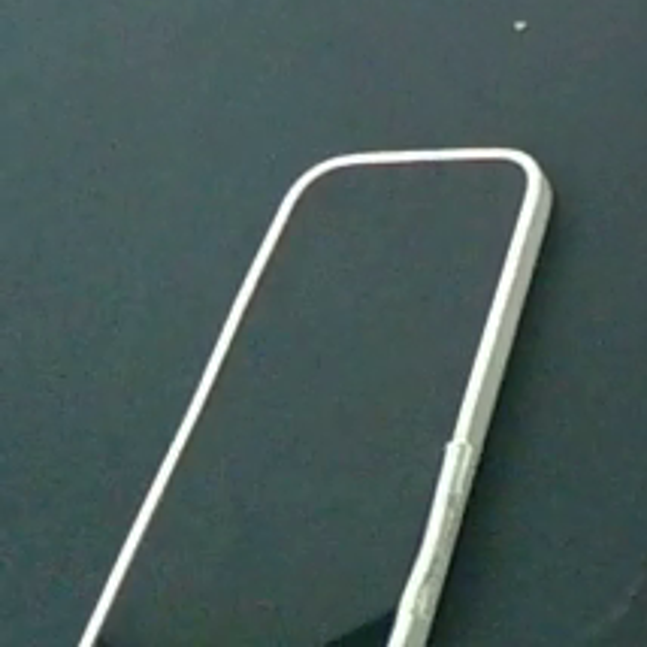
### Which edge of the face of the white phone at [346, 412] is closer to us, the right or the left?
The right edge

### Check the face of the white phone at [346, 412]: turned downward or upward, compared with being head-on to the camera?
Upward

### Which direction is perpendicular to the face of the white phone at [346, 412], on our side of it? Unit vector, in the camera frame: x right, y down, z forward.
x=-0.49, y=-0.44, z=-0.75

